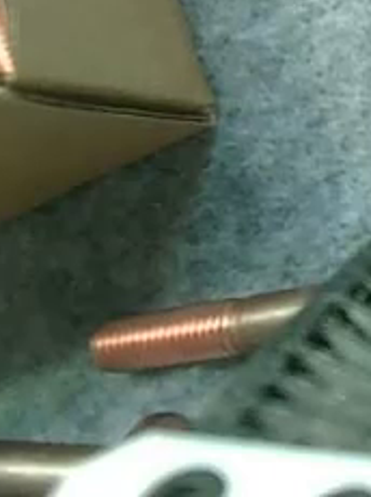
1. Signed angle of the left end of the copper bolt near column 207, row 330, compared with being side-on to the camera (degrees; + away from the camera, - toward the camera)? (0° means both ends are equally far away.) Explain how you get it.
Ends: left column 91, row 354; right column 315, row 307
Axis, right to left (right, down, forward): [-0.78, 0.15, 0.61]
Result: 37
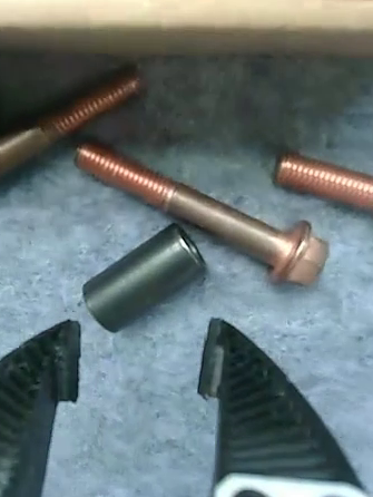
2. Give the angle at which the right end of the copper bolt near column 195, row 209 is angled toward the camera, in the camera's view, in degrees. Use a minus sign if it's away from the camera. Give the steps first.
Ends: right column 322, row 268; left column 77, row 152
Axis, left to right (right, down, forward): [0.90, 0.43, 0.06]
Result: -3
